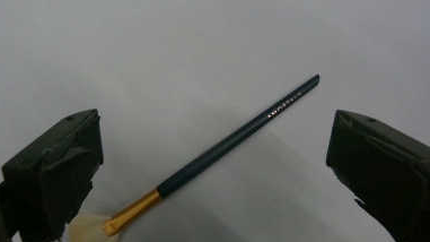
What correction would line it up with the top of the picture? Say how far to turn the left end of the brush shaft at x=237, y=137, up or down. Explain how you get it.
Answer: Ends: left x=159, y=193; right x=319, y=77
Result: turn it 36° up
